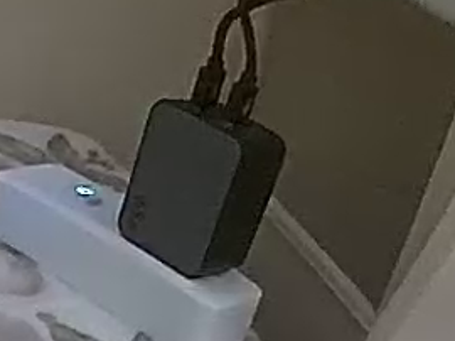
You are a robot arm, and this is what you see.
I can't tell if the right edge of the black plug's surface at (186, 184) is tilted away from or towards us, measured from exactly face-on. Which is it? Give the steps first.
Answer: Normal (right, down, forward): x=-0.47, y=0.11, z=-0.88
Result: towards
